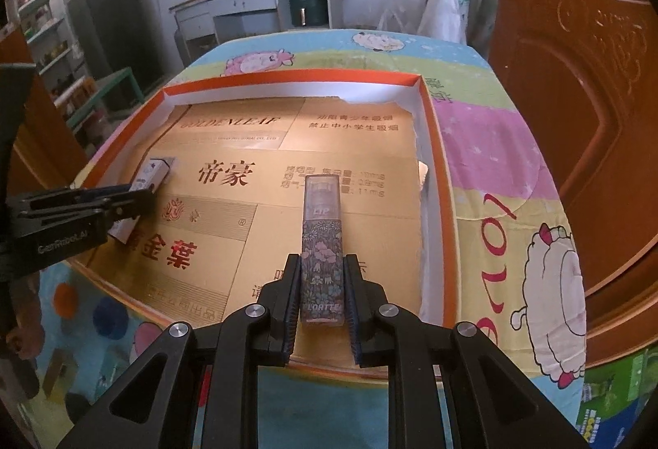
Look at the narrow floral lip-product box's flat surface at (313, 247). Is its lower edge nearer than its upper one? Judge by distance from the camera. yep
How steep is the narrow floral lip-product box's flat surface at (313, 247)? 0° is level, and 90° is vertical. 1 deg
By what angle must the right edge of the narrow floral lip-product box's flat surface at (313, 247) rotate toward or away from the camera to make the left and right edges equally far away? turn it away from the camera by 6 deg
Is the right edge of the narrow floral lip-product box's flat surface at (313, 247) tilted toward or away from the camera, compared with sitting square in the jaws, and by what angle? toward by 3 deg
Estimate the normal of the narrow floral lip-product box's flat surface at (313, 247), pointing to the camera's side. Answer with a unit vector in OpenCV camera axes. [-0.04, -0.53, -0.85]
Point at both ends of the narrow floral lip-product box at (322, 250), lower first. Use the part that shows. (322, 326) and (322, 174)
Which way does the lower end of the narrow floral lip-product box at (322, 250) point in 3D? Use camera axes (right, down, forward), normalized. [0.01, 0.85, -0.52]
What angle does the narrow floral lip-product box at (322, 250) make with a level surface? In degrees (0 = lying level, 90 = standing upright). 0 deg
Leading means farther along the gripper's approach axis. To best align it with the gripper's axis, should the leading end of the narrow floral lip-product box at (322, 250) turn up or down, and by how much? turn it down by 37 deg
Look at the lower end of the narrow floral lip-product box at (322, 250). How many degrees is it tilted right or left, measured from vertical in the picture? 0 deg
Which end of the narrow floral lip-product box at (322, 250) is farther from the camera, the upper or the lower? upper
